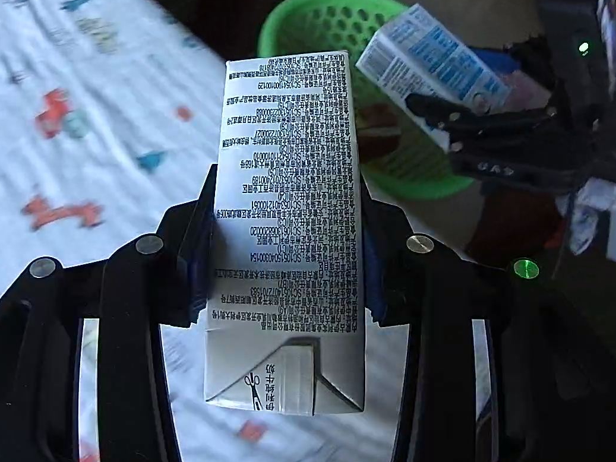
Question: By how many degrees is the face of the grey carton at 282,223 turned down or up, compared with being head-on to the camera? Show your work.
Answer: Normal (right, down, forward): (-0.07, -0.11, -0.99)
Result: up by 7 degrees

